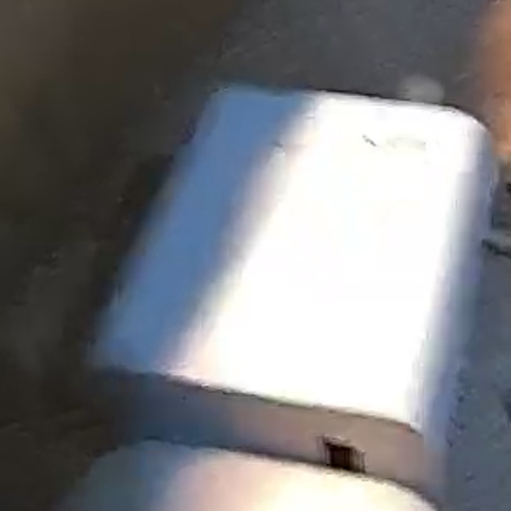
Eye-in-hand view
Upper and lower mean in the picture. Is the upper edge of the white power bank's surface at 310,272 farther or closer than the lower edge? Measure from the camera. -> Farther
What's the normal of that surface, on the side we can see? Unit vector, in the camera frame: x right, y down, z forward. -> x=-0.07, y=-0.68, z=-0.73
